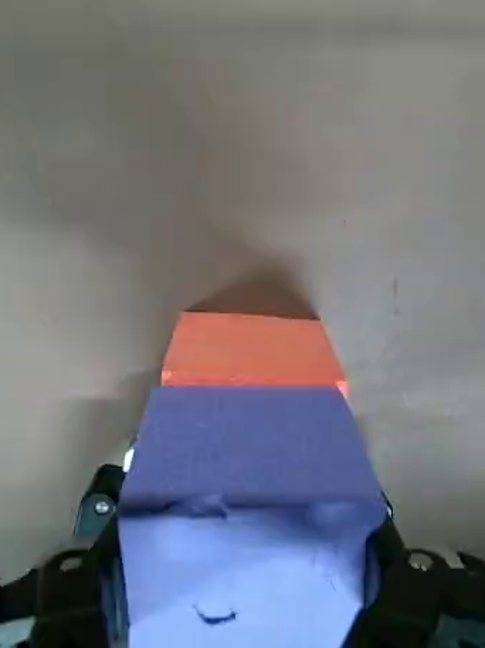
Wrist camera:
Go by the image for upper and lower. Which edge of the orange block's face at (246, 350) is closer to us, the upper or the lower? lower
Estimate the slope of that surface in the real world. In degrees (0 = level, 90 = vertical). 89 degrees
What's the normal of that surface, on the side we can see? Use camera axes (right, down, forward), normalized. (0.06, -0.94, -0.34)
